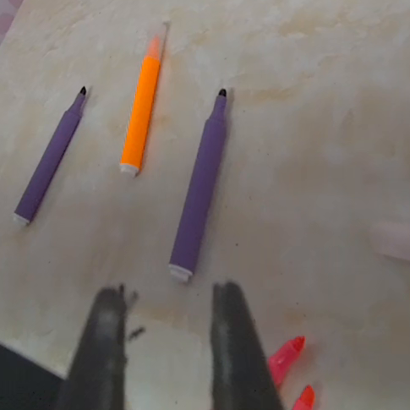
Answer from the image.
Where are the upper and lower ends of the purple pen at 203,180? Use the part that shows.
225,89 and 179,279
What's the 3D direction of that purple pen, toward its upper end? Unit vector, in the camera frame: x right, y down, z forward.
[0.26, -0.93, 0.27]
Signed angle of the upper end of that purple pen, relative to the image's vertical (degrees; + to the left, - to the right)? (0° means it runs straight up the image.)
-14
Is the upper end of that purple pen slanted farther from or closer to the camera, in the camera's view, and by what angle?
18 deg farther from the camera
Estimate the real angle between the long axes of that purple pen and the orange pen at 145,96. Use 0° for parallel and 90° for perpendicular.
10 deg
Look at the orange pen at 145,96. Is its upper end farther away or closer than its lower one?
farther away
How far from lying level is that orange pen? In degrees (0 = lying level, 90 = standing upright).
2 deg
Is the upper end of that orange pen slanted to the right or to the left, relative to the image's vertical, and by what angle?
12 deg to the right
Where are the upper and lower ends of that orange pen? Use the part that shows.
160,22 and 128,173
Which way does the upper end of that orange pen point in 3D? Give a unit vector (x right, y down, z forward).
[0.14, -0.91, 0.40]
